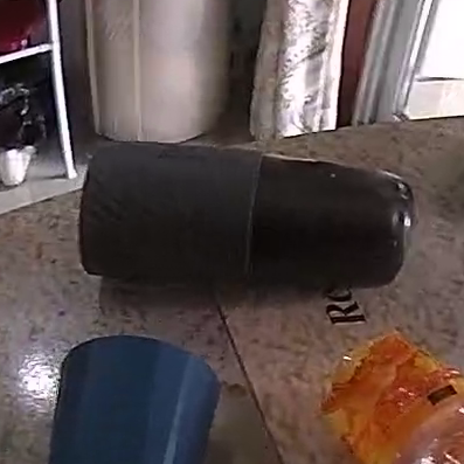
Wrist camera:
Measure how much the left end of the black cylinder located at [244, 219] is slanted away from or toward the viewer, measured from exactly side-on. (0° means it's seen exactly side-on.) 0 degrees
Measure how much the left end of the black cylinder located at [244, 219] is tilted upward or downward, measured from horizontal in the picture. Upward by 5 degrees
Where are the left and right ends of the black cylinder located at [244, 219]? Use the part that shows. [79, 211] and [410, 238]
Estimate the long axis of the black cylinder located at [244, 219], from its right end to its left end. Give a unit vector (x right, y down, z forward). (-0.99, -0.11, 0.01)
